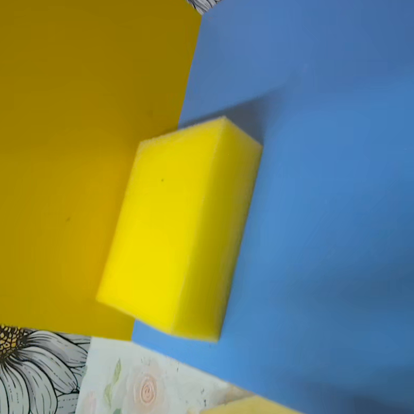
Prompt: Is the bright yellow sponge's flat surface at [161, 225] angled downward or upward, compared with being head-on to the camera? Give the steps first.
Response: Normal (right, down, forward): [-0.71, -0.33, -0.62]
Result: Upward.

